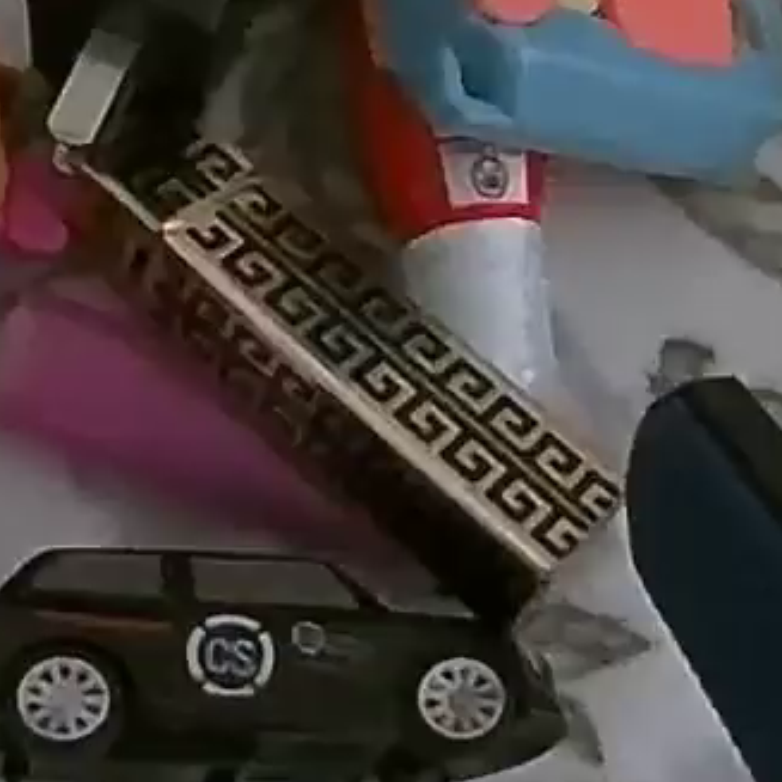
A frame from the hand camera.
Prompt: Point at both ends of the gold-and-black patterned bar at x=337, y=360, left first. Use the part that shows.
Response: x=103, y=153 and x=571, y=564

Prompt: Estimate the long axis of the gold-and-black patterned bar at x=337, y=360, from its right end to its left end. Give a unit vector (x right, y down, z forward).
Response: x=-0.74, y=-0.65, z=0.18

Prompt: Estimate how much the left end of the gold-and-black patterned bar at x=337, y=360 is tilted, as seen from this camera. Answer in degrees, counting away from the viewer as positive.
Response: 13

